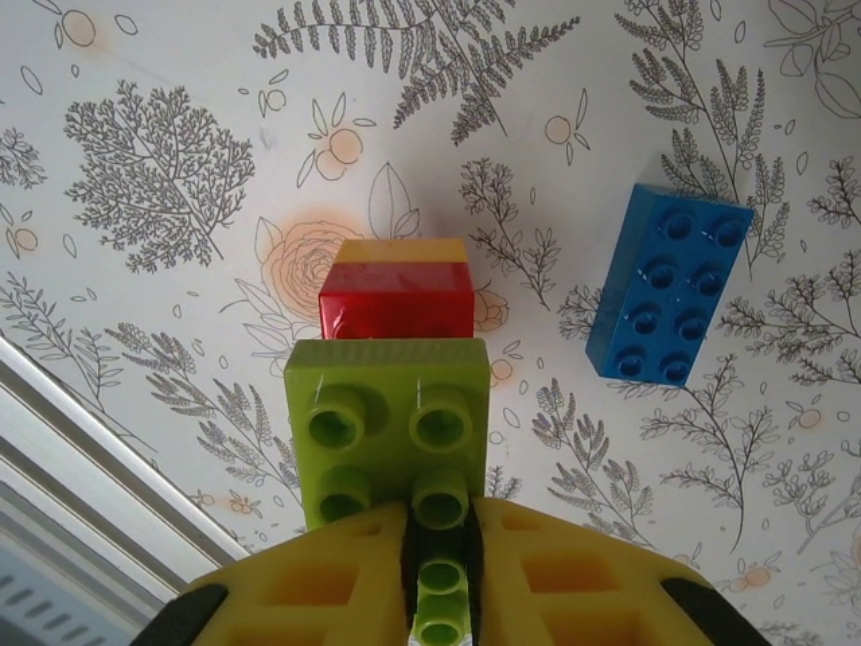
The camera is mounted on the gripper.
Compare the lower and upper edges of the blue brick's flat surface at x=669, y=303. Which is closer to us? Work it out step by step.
Normal (right, down, forward): x=-0.05, y=0.40, z=-0.91
Result: Upper
